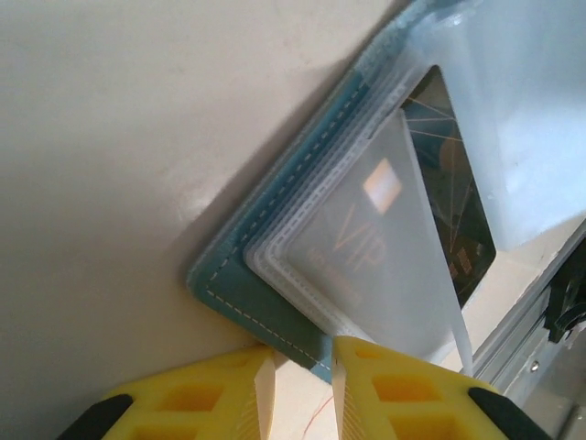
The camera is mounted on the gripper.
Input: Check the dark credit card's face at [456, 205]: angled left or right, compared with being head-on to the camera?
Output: right
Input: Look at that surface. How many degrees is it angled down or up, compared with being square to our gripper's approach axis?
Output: up by 2 degrees
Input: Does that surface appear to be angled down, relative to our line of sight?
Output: yes
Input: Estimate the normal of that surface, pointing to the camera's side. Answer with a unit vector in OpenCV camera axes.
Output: x=0.51, y=0.34, z=-0.79
